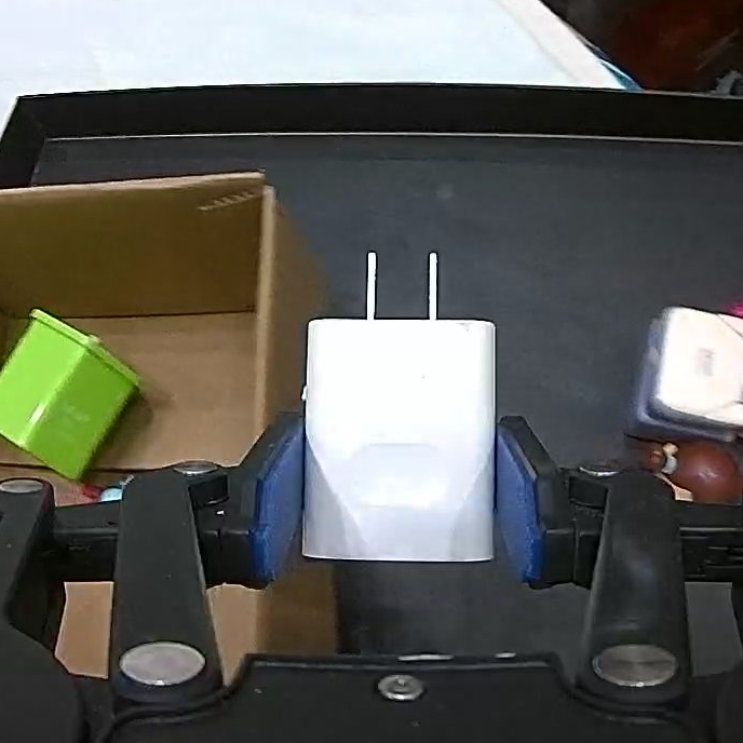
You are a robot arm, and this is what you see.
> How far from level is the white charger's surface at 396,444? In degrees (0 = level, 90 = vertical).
14°
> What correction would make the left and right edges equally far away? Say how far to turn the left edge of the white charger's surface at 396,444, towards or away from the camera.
turn it 2° towards the camera
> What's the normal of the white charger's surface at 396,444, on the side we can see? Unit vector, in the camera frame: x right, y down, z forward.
(-0.07, -0.12, -0.99)
